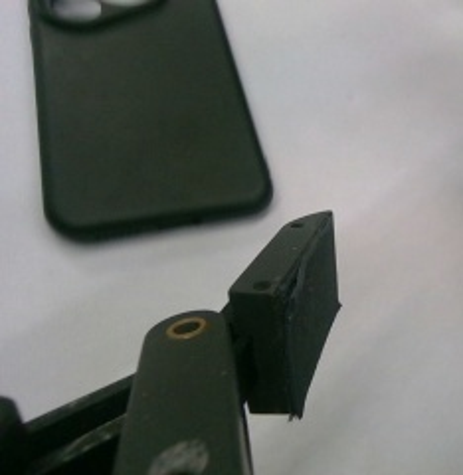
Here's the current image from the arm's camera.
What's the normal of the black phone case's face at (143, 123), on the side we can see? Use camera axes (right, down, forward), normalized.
[-0.04, -0.47, -0.88]
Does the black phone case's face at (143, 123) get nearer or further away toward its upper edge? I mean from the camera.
Further away
